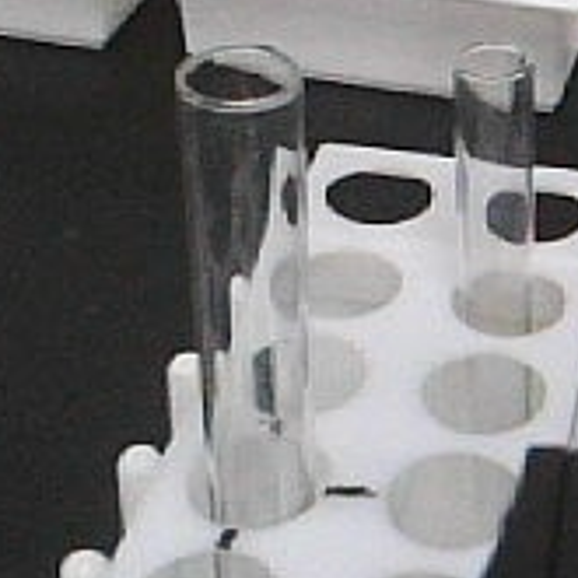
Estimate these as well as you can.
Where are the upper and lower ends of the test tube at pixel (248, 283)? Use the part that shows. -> (239, 46) and (257, 527)
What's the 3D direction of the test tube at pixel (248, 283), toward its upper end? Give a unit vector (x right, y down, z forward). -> (-0.03, -0.78, -0.62)
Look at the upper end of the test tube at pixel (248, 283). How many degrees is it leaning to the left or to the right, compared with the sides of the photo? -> Left by 2 degrees.
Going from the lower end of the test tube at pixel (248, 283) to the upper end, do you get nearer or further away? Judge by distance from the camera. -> Nearer.
